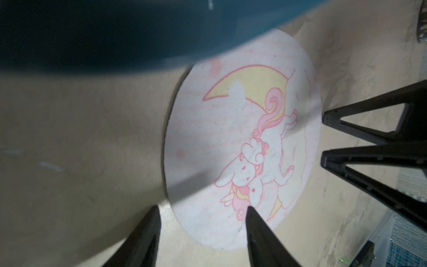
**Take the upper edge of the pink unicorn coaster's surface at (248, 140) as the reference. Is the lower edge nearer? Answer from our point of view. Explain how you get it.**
Normal (right, down, forward): x=0.49, y=0.20, z=-0.85
Result: no

